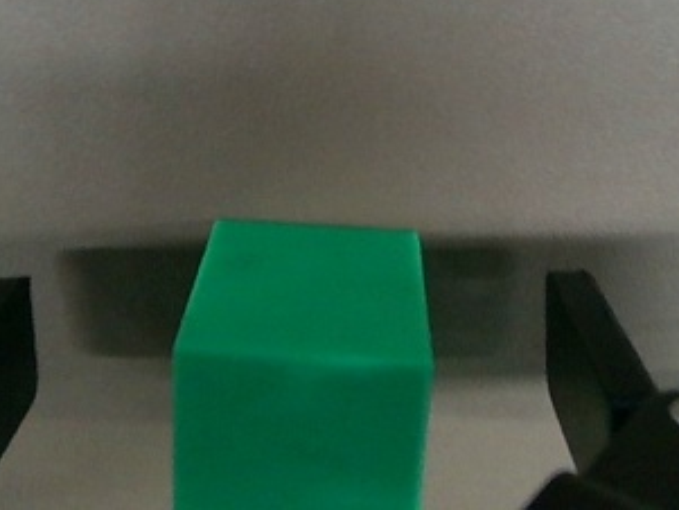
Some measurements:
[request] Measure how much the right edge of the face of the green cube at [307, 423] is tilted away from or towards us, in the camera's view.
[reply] 6 degrees towards us
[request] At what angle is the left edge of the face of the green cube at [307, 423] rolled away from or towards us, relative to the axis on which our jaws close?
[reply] 3 degrees away from us
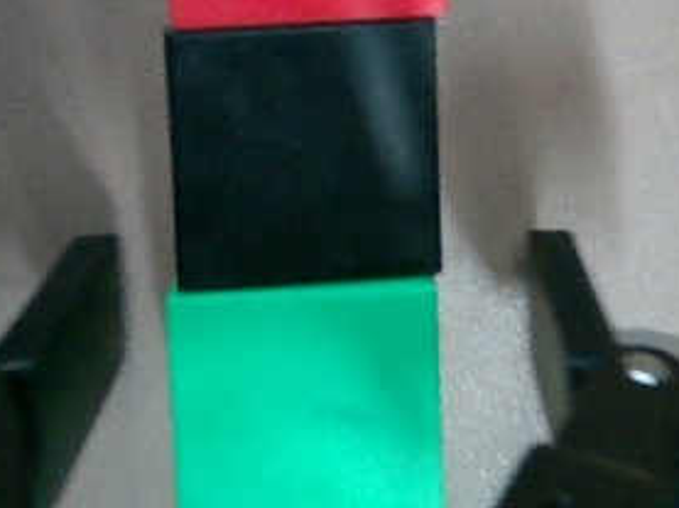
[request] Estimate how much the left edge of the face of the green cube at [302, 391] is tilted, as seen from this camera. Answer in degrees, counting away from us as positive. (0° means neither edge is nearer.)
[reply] 0
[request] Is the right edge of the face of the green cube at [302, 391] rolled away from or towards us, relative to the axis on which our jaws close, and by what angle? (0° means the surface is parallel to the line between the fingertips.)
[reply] 4 degrees away from us
